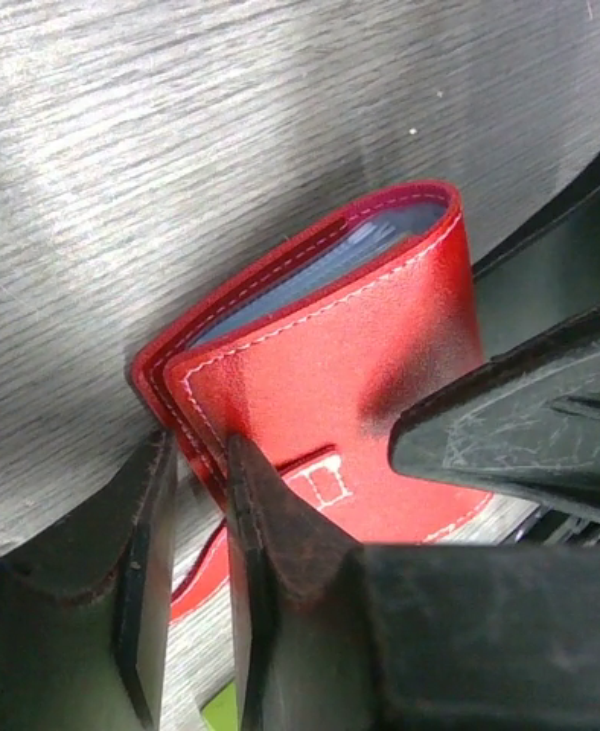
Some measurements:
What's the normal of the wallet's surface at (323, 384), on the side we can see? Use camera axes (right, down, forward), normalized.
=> [0.39, 0.53, -0.75]
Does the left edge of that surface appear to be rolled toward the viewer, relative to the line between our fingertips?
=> Yes
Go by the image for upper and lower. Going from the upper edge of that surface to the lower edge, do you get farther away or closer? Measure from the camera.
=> Farther away
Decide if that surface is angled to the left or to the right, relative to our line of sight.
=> Right
